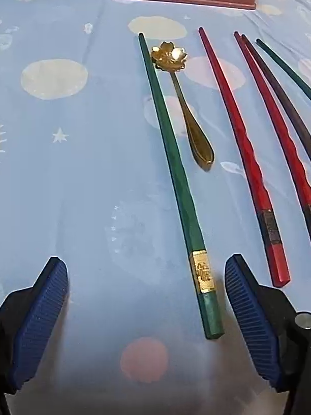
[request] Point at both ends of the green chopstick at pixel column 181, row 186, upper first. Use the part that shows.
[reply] column 140, row 34 and column 216, row 339
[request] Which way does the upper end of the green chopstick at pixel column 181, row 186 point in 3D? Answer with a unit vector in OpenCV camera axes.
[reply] x=-0.16, y=-0.85, z=0.50
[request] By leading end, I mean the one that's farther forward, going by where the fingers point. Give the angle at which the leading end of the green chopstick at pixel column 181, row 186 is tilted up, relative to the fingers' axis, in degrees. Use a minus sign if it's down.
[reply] 38
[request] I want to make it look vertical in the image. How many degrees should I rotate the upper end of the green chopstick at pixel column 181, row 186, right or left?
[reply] turn it right by 14°
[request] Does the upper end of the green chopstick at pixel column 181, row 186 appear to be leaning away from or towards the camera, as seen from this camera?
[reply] away
